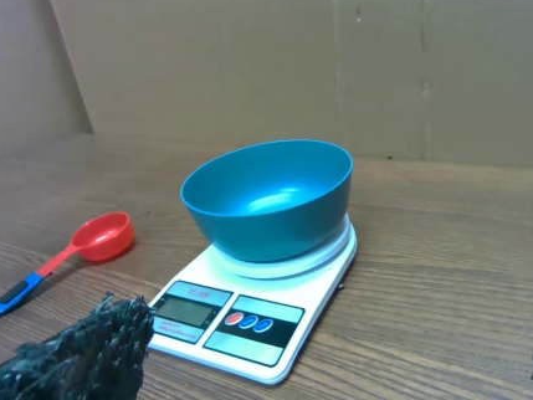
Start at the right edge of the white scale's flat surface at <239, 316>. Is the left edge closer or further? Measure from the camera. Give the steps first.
Normal (right, down, forward): (-0.23, -0.81, -0.53)
Result: Further

